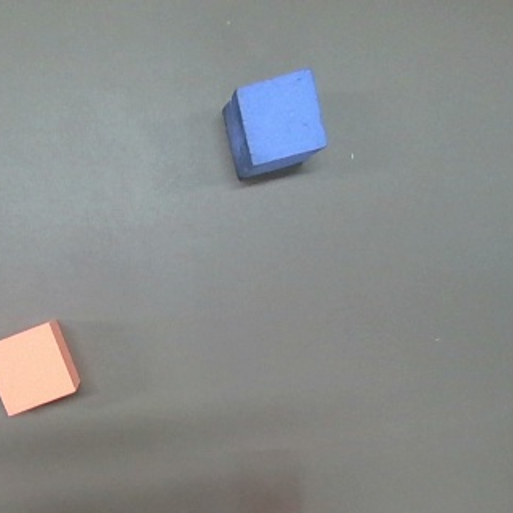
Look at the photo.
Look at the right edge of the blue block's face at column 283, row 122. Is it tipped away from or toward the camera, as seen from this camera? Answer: Away
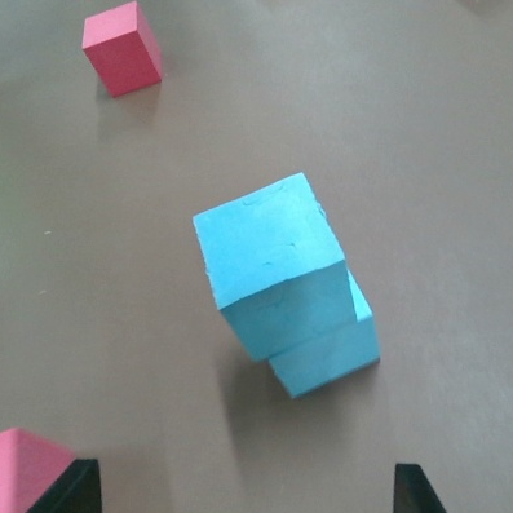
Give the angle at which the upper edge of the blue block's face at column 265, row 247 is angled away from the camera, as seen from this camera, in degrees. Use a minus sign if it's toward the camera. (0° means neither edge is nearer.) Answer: 36
